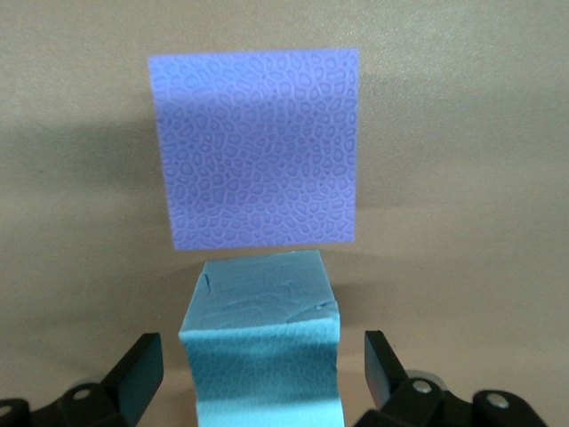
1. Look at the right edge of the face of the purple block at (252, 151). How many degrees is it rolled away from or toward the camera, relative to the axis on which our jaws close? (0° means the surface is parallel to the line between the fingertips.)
1 degree away
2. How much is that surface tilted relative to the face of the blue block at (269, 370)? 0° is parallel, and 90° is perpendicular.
2 degrees
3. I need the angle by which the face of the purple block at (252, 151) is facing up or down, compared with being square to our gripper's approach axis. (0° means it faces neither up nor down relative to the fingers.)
10 degrees down
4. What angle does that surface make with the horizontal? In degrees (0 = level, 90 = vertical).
1 degree
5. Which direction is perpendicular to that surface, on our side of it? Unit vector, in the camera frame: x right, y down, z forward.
[0.03, 0.29, -0.96]
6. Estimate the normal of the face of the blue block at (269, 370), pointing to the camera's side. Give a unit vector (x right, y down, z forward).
[0.01, 0.26, -0.97]
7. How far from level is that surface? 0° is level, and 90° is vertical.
3 degrees
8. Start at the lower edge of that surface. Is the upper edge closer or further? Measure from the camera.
Closer
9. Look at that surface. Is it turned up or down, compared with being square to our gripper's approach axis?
Down
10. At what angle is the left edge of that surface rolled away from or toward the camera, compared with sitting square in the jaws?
0 degrees
